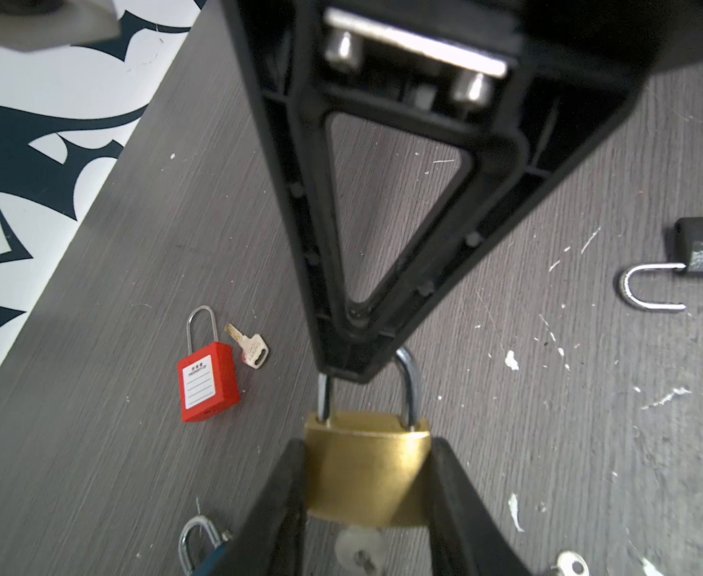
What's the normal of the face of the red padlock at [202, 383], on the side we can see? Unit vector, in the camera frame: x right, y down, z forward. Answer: x=-0.34, y=-0.32, z=-0.88
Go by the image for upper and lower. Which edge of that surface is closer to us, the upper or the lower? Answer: lower
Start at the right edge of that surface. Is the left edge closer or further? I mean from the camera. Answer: further
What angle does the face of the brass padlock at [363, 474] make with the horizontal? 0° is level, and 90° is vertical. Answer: 30 deg
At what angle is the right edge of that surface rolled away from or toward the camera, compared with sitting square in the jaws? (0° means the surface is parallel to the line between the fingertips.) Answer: 6 deg toward
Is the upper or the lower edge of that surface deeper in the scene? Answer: lower
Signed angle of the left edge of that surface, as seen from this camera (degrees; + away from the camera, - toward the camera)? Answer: 7
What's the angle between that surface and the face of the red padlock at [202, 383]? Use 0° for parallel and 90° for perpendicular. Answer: 29 deg
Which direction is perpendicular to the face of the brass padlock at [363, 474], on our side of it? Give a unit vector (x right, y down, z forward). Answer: x=-0.13, y=0.12, z=-0.98
